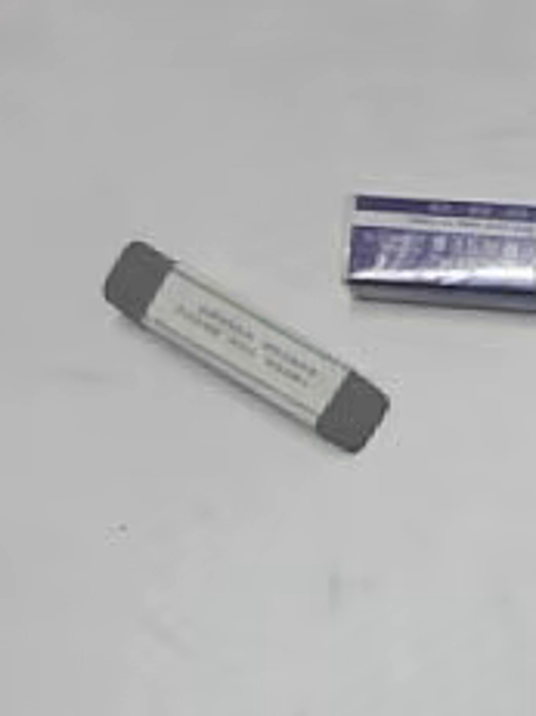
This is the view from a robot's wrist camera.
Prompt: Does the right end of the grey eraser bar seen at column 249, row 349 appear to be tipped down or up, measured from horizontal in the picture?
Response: Down.

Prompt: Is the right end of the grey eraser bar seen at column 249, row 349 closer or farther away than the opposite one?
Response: Closer.

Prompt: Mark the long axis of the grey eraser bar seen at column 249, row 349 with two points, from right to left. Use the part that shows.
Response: column 377, row 427 and column 114, row 266

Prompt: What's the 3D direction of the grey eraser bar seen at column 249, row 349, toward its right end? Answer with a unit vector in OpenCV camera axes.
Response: (0.80, 0.48, -0.36)

